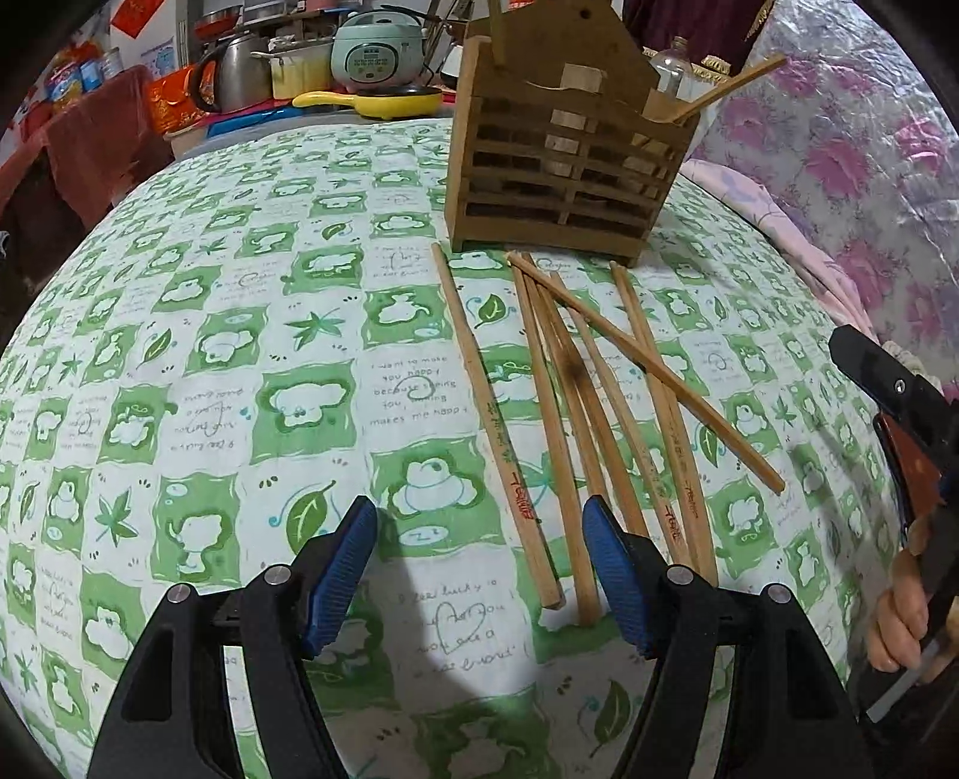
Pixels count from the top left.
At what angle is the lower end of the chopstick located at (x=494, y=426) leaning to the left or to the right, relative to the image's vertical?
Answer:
right by 18°
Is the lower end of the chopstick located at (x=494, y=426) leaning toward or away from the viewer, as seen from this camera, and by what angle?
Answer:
toward by 35°
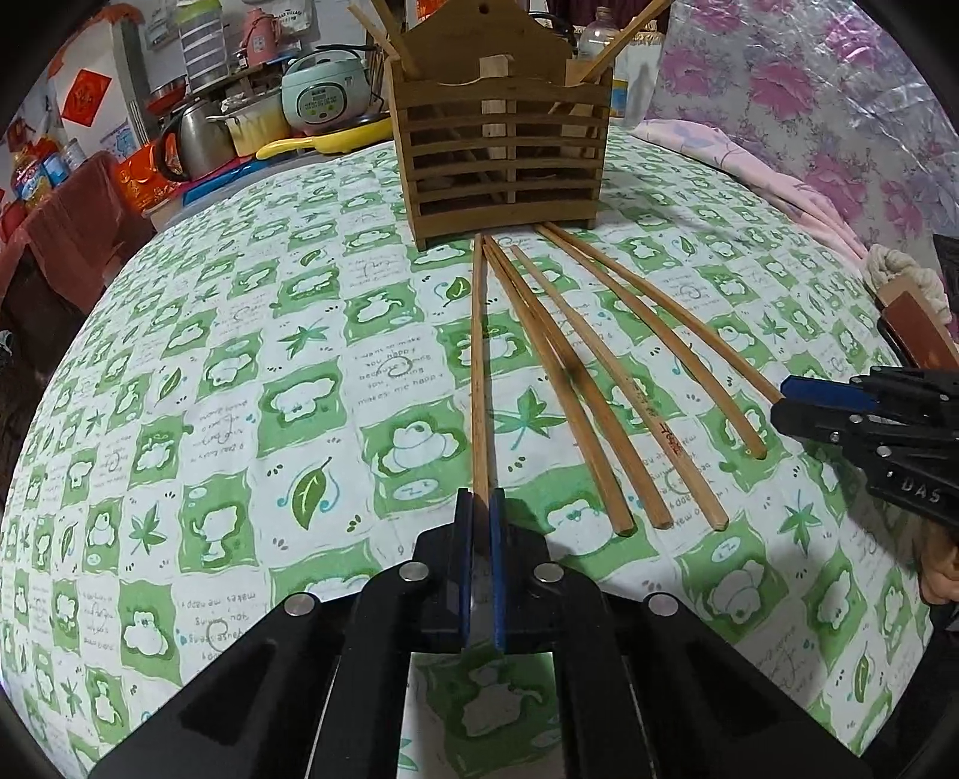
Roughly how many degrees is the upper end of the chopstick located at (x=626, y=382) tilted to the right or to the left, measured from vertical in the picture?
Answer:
left by 37°
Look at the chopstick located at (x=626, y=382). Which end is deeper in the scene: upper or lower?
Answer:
upper
